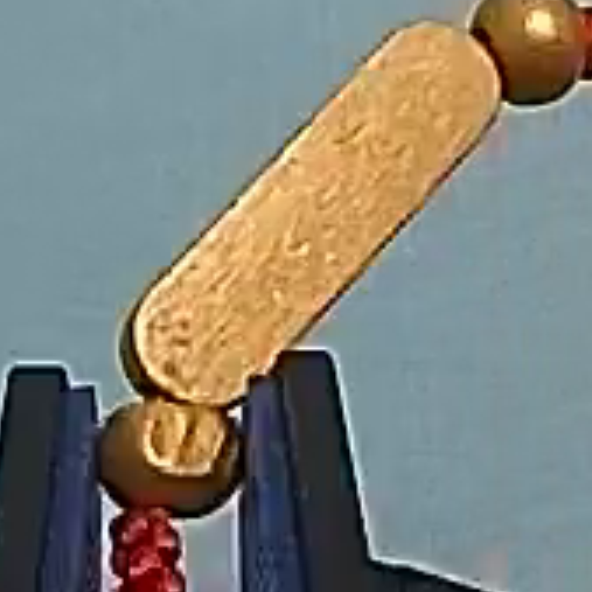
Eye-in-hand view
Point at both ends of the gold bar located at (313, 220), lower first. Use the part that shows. (148, 400) and (476, 39)
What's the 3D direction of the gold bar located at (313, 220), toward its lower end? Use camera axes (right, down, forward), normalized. x=-0.61, y=0.68, z=-0.40
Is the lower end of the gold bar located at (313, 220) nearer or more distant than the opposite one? Nearer.
